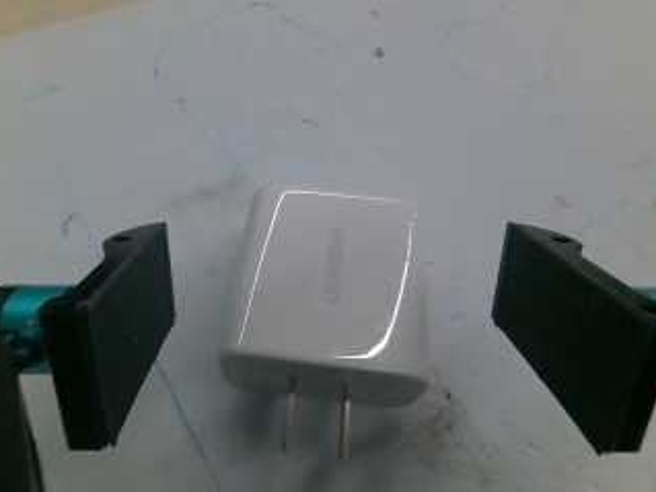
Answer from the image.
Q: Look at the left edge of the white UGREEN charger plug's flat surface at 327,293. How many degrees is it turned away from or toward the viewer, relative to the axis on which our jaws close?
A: 2 deg toward
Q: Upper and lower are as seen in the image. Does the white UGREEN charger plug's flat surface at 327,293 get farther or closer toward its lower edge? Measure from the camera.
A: closer
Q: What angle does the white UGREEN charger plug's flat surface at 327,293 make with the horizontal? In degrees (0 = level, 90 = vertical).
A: 1 deg
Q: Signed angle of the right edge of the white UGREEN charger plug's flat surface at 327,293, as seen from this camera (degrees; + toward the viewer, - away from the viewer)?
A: -7
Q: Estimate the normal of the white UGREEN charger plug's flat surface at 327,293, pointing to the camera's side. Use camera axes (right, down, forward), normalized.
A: [0.10, -0.54, -0.84]
